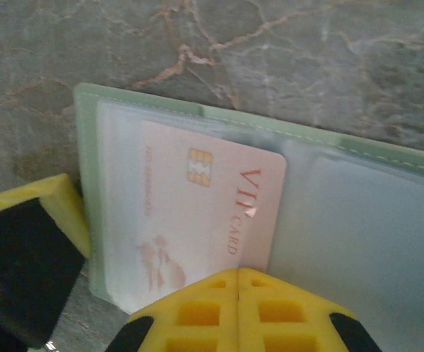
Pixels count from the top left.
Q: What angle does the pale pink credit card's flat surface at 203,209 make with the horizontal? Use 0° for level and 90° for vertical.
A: 1°.
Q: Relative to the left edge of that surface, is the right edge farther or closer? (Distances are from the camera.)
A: Closer.
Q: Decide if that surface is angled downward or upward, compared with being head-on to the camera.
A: Down.
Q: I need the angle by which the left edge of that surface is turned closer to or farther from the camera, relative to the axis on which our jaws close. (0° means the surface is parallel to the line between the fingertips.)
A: Farther by 29°.
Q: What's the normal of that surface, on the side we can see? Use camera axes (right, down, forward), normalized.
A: (-0.56, 0.25, -0.79)
